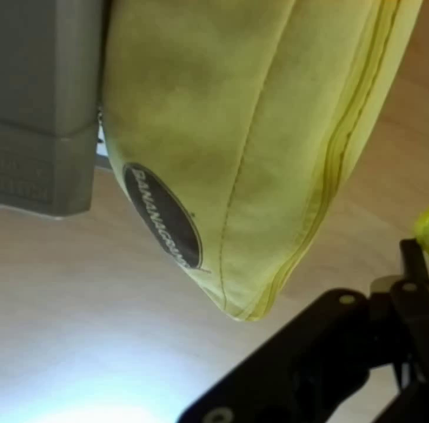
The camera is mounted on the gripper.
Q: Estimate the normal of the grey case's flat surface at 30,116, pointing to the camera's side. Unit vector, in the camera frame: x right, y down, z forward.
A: [-0.19, 0.42, -0.89]
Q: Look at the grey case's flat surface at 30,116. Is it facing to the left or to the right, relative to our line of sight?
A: Left
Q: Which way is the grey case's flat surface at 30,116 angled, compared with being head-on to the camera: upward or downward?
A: Down
